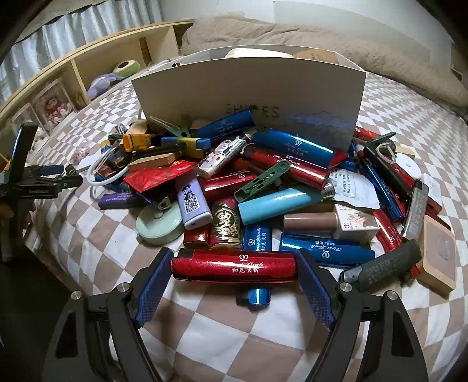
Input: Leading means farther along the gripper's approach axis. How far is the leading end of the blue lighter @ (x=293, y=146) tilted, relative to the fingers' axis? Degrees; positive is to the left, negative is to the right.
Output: 53
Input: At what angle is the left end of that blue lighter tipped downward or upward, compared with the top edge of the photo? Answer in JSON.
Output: {"direction": "up", "degrees": 19}
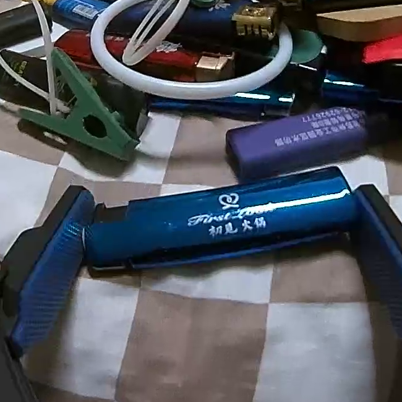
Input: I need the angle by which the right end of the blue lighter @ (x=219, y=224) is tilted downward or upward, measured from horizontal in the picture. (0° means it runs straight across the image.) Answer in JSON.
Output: {"direction": "up", "degrees": 10}
